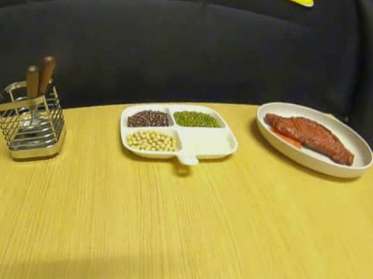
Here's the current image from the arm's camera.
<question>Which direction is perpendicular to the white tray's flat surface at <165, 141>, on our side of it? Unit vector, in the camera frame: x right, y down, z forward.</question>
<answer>[0.04, -0.85, -0.52]</answer>
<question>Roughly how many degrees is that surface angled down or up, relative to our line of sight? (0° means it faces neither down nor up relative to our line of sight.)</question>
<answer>Up by 58°.</answer>
